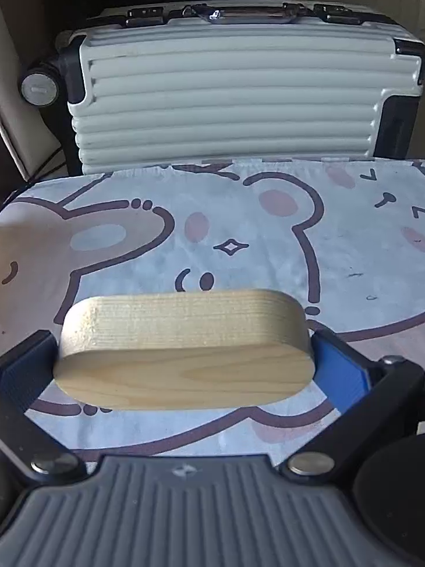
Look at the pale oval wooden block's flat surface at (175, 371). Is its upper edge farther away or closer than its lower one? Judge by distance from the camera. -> Closer
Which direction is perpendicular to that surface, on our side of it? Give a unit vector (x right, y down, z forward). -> x=0.03, y=0.66, z=-0.75
